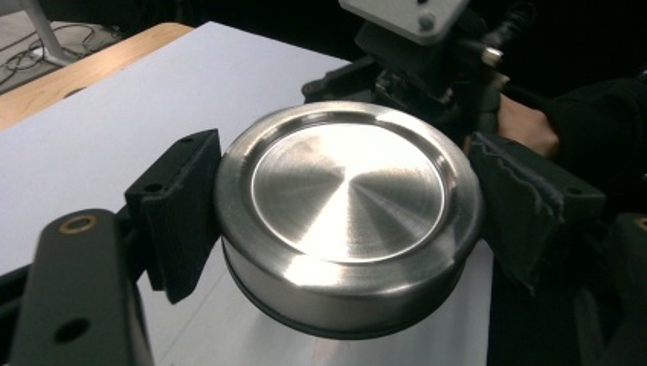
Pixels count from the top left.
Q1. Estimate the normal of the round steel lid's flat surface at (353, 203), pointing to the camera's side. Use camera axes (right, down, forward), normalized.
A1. (-0.01, -0.66, -0.75)

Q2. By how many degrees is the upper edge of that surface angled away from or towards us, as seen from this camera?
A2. away from us by 38 degrees

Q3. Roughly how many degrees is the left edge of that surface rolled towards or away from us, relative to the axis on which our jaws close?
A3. 0 degrees

